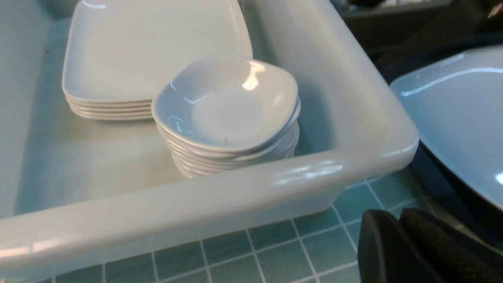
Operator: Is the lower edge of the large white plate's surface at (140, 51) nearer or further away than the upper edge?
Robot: nearer
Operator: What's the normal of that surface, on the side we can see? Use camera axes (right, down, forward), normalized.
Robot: (0.02, -0.58, -0.81)
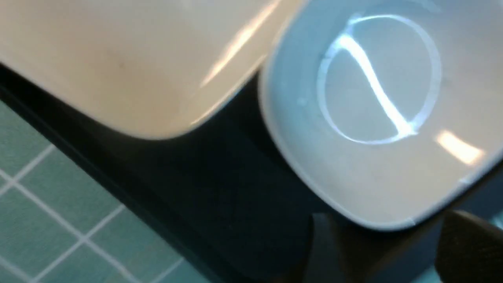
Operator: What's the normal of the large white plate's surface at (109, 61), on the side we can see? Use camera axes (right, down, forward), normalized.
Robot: (0.18, 0.17, -0.97)
